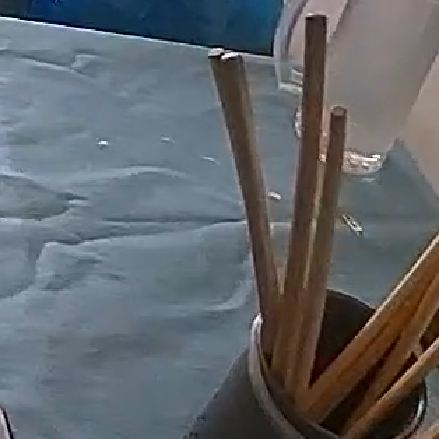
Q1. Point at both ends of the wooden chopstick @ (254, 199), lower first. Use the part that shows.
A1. (275, 350) and (224, 50)

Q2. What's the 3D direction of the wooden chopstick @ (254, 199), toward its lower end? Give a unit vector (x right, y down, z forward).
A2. x=0.18, y=0.86, z=0.48

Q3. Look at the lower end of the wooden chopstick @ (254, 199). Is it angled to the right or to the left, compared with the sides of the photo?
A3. Right.

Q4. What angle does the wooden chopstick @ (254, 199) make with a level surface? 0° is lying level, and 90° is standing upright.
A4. 56°.

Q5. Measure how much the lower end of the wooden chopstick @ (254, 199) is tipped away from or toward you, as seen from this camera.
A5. Away by 29°.

